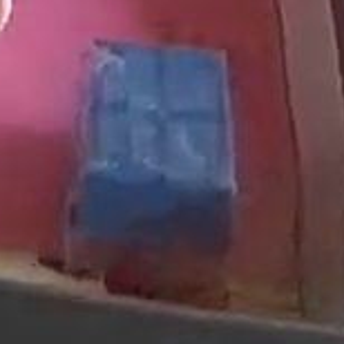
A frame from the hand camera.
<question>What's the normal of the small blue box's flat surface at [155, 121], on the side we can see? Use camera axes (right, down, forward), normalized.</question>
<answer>[0.20, -0.72, -0.67]</answer>
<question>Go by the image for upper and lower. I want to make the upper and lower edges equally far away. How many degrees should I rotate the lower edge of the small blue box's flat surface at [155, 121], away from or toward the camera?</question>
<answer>Turn it 49° away from the camera</answer>
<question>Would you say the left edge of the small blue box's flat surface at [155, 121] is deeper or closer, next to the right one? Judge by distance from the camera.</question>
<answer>Closer</answer>
